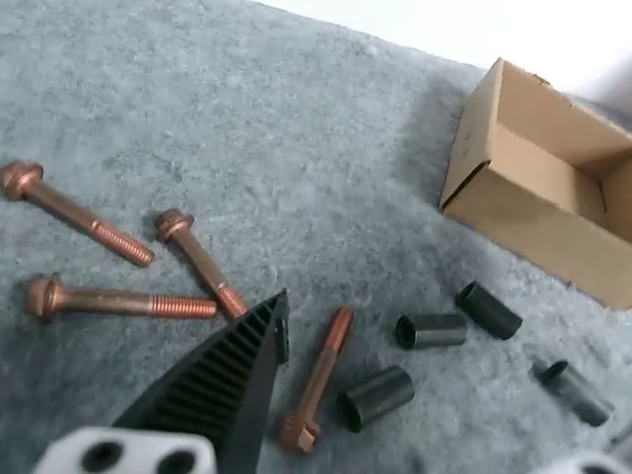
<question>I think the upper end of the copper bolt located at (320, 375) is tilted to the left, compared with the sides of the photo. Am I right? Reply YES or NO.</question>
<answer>NO</answer>
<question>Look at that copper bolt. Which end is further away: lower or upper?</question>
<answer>The upper end</answer>
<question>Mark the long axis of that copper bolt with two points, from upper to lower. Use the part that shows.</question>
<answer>(346, 307) and (292, 450)</answer>
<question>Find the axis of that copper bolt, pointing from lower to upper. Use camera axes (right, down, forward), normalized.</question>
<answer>(0.33, -0.61, 0.72)</answer>
